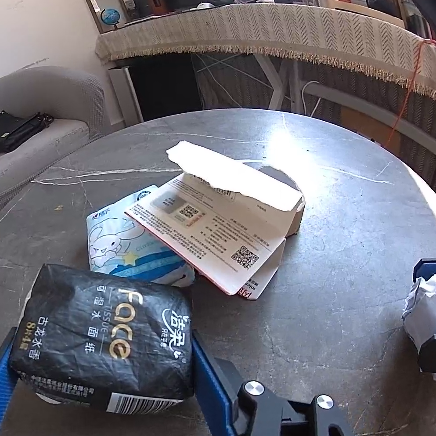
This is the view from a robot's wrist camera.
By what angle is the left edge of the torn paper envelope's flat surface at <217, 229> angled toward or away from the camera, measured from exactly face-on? 10 degrees toward the camera.
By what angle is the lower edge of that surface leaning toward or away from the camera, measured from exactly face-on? 43 degrees toward the camera.
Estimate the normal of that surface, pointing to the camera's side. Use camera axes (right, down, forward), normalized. (0.12, -0.71, -0.69)
